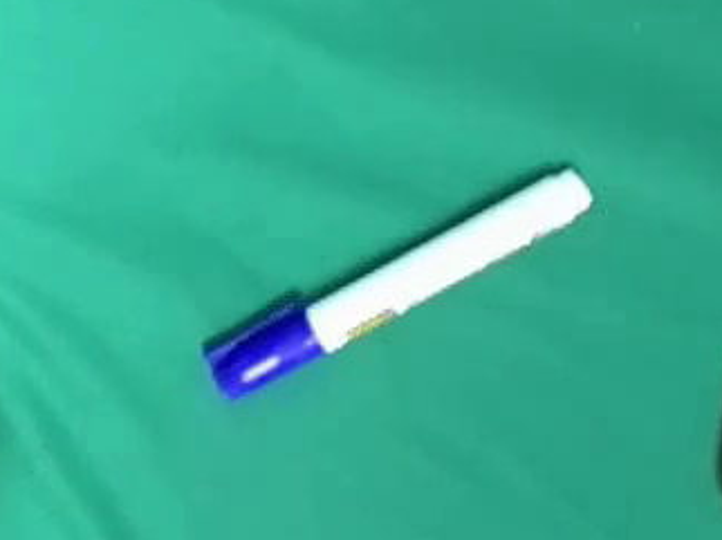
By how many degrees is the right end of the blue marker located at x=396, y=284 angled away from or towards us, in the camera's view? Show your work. Ends: right x=586, y=184; left x=215, y=380
Axis, left to right (right, down, forward): [0.88, -0.48, 0.00]
Result: away by 1°
